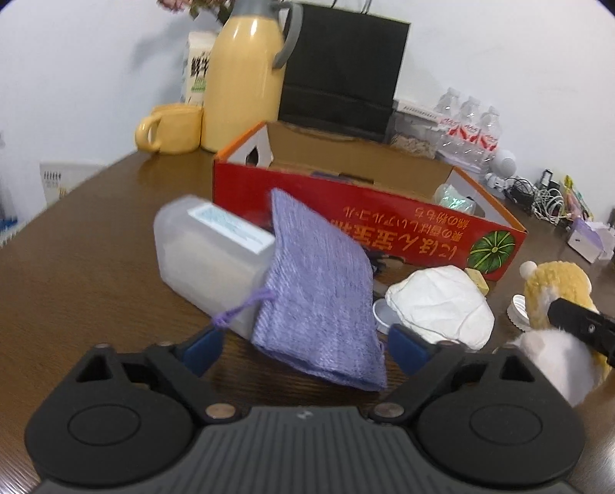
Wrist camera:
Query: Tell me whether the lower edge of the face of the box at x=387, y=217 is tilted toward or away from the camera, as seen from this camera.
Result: away from the camera
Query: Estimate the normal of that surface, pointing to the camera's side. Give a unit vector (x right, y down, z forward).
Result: x=-0.06, y=0.58, z=-0.81
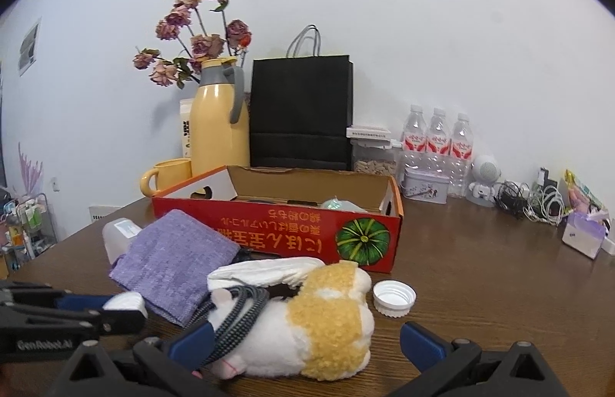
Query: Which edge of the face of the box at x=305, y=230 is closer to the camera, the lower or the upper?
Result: the upper edge
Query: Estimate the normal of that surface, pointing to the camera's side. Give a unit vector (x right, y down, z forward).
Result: x=-0.22, y=0.31, z=-0.92
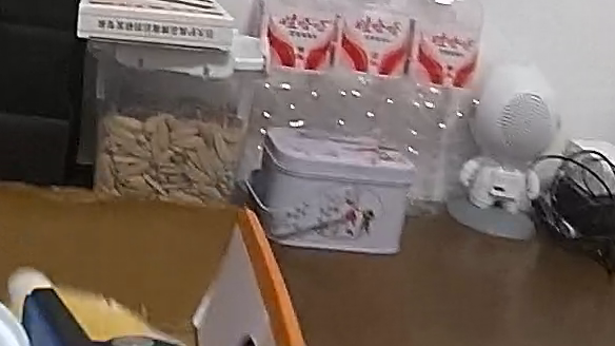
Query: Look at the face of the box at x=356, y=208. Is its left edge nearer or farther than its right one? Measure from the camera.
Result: nearer
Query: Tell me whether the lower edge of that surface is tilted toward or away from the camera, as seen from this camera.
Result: away from the camera
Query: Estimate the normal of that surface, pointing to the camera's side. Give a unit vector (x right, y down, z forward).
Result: x=0.28, y=0.29, z=-0.92
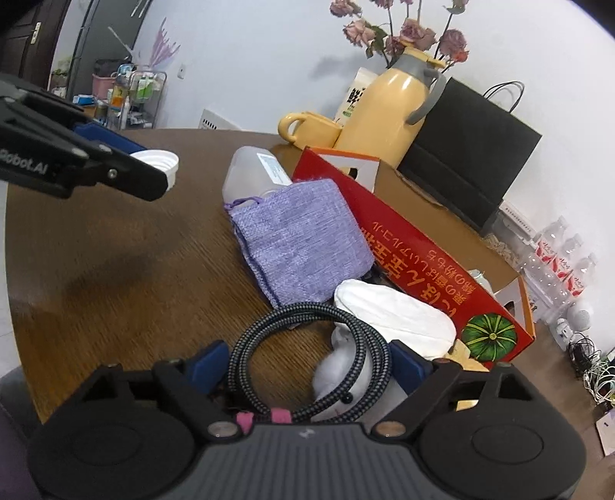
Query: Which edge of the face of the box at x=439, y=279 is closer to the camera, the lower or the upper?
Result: the upper edge
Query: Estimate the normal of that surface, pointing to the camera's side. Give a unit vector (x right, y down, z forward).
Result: x=-0.60, y=0.25, z=-0.76
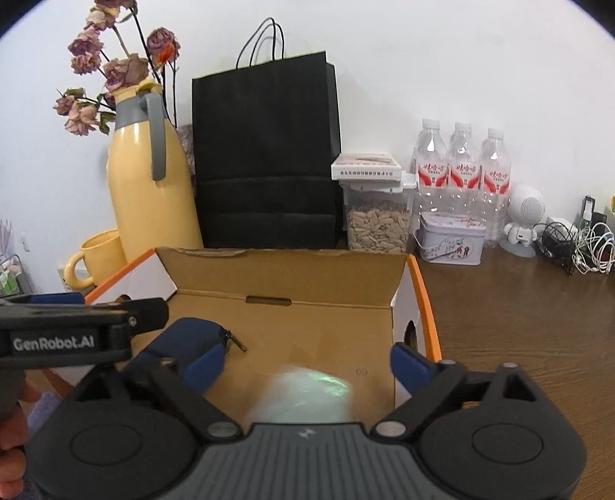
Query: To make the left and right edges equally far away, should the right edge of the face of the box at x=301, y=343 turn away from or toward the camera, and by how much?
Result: turn it away from the camera by 6°
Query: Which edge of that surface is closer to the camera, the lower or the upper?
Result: the lower edge
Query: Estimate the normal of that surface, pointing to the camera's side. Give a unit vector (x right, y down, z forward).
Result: x=-0.06, y=-0.90, z=-0.43
